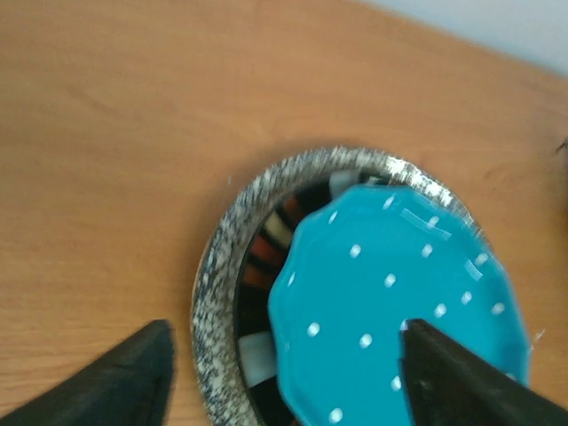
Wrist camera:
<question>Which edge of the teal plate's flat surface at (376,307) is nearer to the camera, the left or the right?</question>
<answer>Left</answer>
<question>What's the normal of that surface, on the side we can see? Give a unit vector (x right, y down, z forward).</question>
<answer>x=0.34, y=-0.32, z=-0.88</answer>
